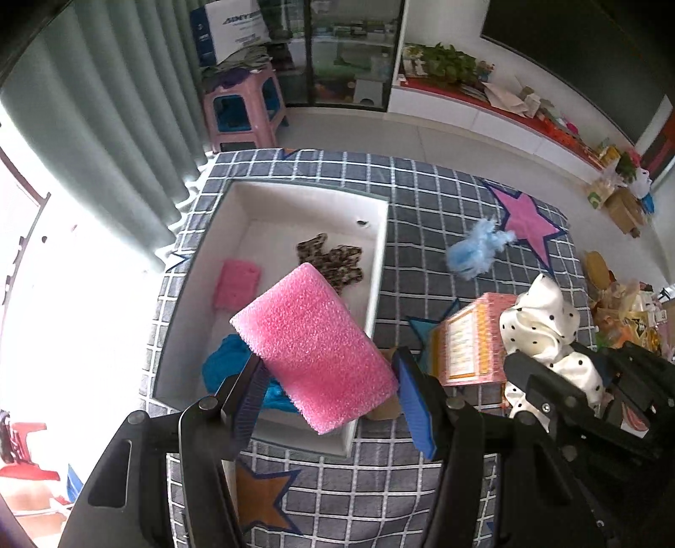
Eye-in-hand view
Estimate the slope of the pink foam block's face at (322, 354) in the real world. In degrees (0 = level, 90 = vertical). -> 18°.
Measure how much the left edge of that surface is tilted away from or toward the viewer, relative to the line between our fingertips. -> Away from the viewer by 1°.
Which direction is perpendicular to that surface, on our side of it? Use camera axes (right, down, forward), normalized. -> (0.01, -0.09, -1.00)
